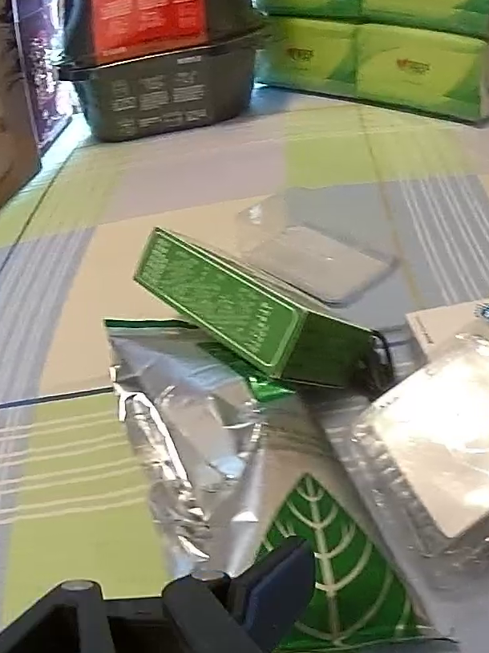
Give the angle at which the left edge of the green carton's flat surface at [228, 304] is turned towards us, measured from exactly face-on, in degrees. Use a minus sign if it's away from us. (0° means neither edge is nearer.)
-42
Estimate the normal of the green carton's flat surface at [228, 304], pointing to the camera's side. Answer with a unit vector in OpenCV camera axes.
x=-0.64, y=-0.19, z=-0.75
